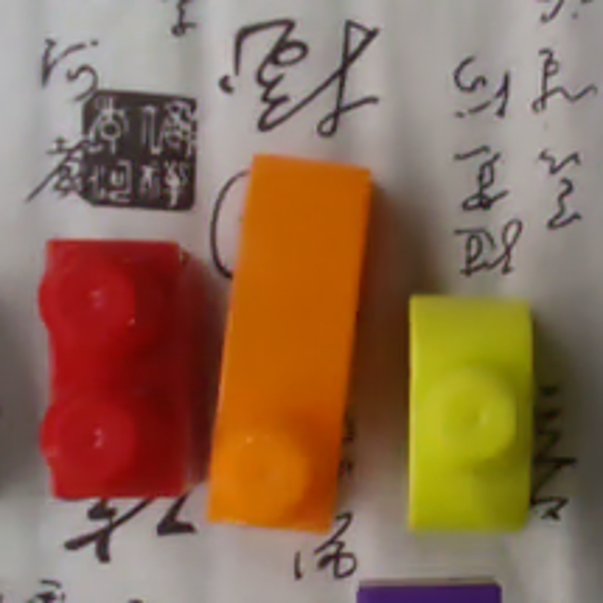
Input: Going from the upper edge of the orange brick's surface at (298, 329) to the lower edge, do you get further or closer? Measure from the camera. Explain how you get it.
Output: Normal (right, down, forward): [0.02, -0.31, -0.95]
Result: Closer.
